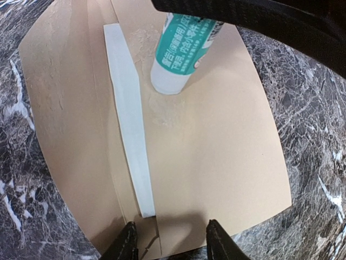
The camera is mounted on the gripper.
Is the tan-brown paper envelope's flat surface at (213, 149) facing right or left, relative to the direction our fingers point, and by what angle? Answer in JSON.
{"direction": "right", "degrees": 9}
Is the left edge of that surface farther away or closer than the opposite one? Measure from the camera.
closer
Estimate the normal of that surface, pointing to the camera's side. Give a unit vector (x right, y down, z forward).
(0.14, -0.17, -0.98)
